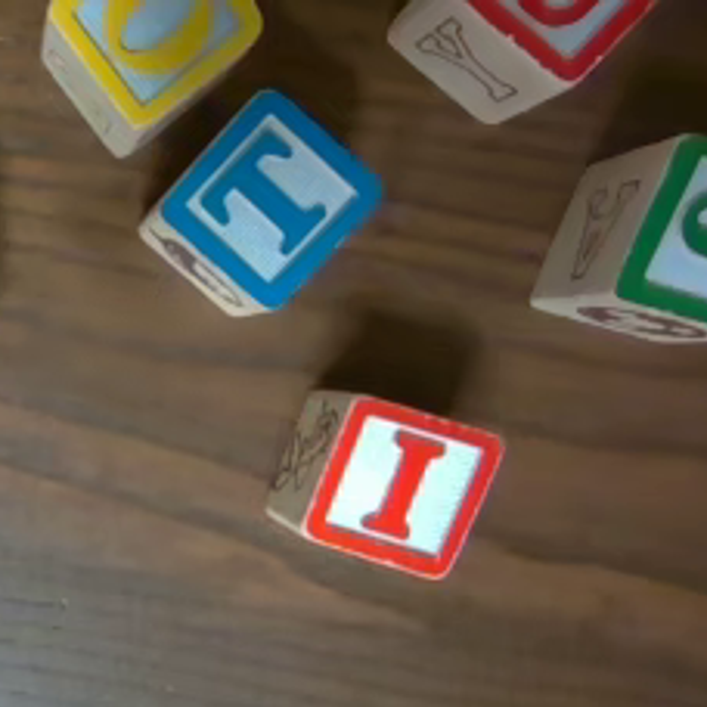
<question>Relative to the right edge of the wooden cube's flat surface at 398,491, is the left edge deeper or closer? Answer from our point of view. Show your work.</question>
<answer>Normal (right, down, forward): (0.30, 0.00, -0.95)
Result: Closer.</answer>
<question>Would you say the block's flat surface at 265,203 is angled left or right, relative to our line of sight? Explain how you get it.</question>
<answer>Normal (right, down, forward): (0.31, 0.00, -0.95)
Result: Right.</answer>
